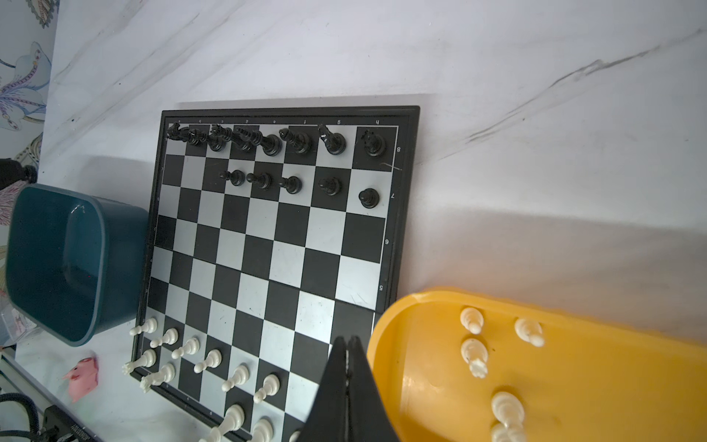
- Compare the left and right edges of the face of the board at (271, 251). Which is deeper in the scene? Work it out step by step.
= Normal (right, down, forward): (-0.33, -0.01, -0.94)
Result: left
